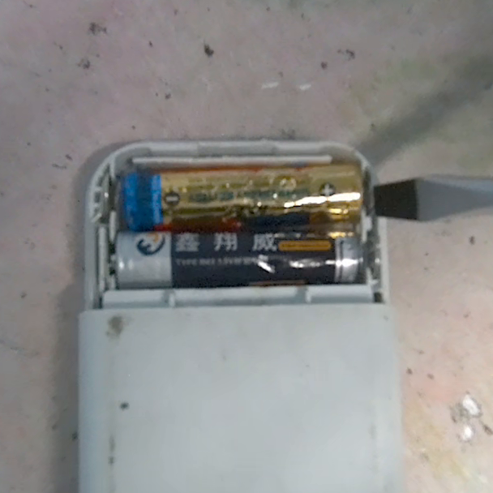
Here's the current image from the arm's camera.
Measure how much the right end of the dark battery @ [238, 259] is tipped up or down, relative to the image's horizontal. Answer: 0 degrees
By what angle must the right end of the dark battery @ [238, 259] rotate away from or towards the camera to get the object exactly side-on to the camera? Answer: Turn it 4 degrees towards the camera
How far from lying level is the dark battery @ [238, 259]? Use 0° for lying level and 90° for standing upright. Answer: 0 degrees
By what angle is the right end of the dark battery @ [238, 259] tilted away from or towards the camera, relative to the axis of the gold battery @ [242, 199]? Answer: 1 degree away
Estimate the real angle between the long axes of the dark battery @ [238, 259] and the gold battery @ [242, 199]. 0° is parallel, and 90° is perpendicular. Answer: 1 degree
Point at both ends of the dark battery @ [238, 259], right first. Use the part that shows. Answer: [361, 259] and [115, 261]
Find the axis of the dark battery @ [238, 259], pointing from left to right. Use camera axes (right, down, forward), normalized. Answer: (1.00, 0.00, 0.08)
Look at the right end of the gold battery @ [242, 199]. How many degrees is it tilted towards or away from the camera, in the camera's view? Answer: 4 degrees away
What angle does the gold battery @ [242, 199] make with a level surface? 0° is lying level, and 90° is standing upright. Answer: 1 degree
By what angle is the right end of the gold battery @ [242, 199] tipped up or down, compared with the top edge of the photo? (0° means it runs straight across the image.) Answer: 0 degrees
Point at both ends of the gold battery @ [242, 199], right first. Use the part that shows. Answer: [364, 199] and [120, 200]
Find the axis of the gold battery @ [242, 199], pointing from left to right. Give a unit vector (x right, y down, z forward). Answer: (1.00, -0.01, 0.07)
